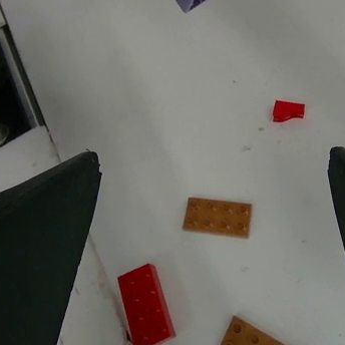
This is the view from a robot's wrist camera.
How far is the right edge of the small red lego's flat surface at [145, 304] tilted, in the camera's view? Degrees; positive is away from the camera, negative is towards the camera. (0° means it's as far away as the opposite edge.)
-15

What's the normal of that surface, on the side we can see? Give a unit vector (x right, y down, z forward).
x=-0.21, y=-0.38, z=-0.90

